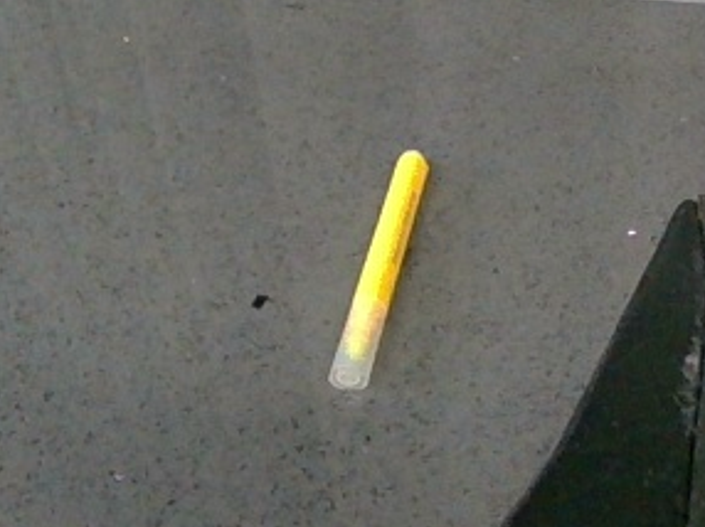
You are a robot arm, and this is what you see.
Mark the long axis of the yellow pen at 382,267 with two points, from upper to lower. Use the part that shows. 416,151 and 345,390
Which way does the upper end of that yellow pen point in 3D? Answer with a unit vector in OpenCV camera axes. (0.23, -0.74, 0.64)
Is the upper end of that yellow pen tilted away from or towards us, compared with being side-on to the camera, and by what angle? 41° away.
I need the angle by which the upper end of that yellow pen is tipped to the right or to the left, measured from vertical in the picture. 17° right.
